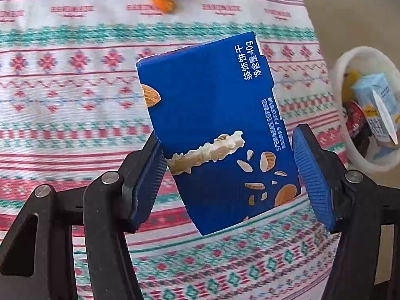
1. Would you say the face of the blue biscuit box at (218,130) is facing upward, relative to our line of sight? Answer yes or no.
no
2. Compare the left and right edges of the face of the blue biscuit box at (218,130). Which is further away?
the right edge
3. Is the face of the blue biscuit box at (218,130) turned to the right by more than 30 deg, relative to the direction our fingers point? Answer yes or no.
no
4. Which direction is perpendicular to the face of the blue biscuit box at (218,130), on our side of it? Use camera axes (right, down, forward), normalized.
x=0.12, y=0.27, z=-0.95
